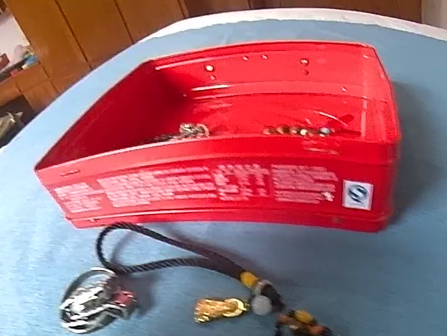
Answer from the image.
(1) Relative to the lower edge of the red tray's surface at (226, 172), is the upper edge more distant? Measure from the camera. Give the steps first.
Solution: Normal (right, down, forward): x=-0.24, y=0.57, z=-0.78
Result: No
